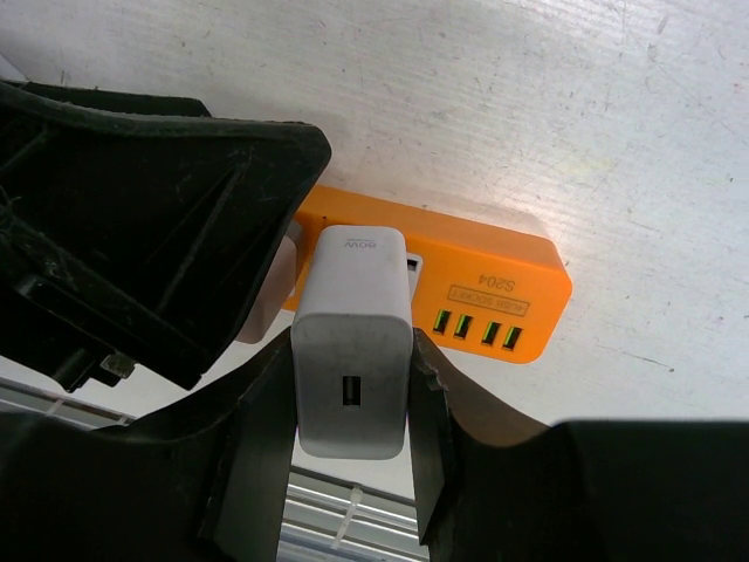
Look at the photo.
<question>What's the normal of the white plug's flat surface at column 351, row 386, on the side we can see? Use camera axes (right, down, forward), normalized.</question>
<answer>(-0.01, 0.40, -0.91)</answer>
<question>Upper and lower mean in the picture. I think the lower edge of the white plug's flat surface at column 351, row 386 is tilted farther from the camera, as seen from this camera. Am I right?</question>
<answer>yes</answer>
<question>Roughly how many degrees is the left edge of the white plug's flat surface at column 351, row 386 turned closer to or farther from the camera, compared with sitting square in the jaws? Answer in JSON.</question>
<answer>{"direction": "none", "degrees": 0}</answer>
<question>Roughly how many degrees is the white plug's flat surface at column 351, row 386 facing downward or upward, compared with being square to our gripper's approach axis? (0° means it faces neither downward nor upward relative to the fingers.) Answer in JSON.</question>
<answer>{"direction": "up", "degrees": 26}</answer>
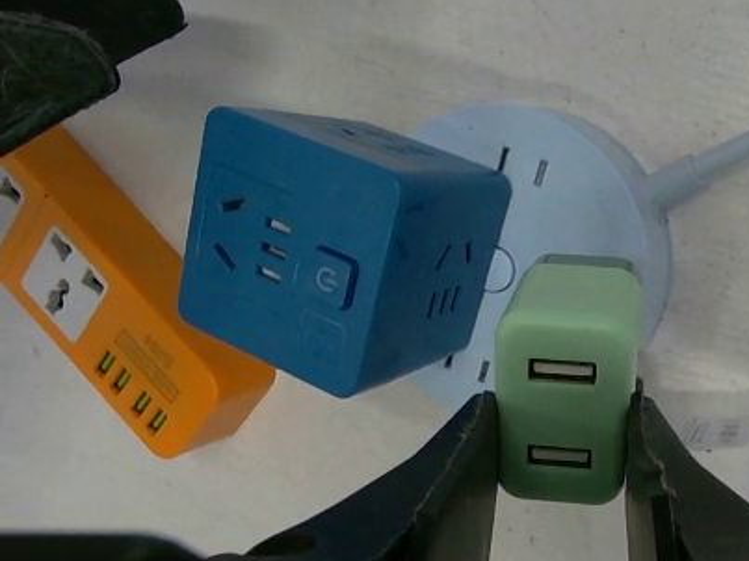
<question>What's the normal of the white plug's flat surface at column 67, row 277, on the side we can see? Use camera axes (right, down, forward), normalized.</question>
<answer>(-0.55, 0.13, -0.83)</answer>
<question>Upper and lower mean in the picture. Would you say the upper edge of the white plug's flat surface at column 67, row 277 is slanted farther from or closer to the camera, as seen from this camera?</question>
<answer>closer</answer>
